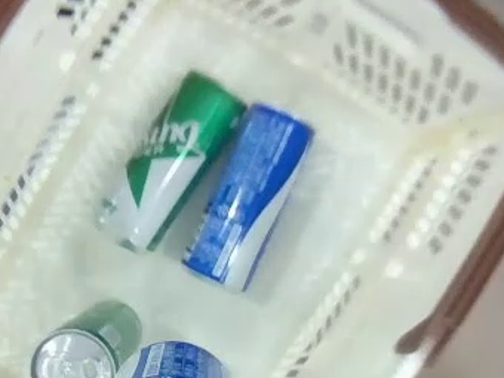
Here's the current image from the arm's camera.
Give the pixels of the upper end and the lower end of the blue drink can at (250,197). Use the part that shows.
(283,113) and (215,282)
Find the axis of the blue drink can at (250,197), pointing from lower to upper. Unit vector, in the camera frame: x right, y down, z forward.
(0.38, -0.92, 0.09)
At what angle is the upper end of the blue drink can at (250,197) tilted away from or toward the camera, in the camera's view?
4 degrees away
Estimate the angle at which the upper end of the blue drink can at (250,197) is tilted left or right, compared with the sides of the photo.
22 degrees right
